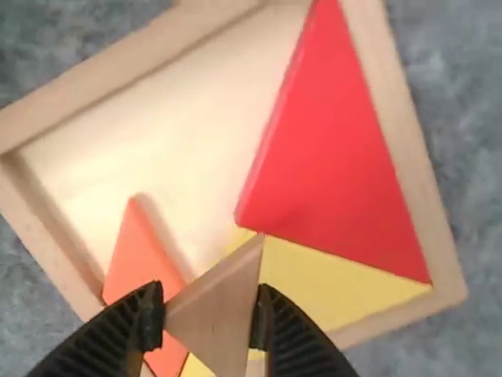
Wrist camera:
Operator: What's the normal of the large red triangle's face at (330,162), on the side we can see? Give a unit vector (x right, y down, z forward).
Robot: (0.09, 0.27, -0.96)
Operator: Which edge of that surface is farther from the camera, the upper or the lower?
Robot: Lower.
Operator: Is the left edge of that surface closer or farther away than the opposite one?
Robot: Closer.
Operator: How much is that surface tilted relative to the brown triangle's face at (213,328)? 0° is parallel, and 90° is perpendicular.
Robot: 22 degrees.
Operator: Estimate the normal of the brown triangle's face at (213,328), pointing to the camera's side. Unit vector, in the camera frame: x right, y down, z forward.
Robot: (-0.22, 0.06, -0.97)
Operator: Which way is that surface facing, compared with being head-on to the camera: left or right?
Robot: Left.
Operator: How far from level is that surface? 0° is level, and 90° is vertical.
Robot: 25 degrees.
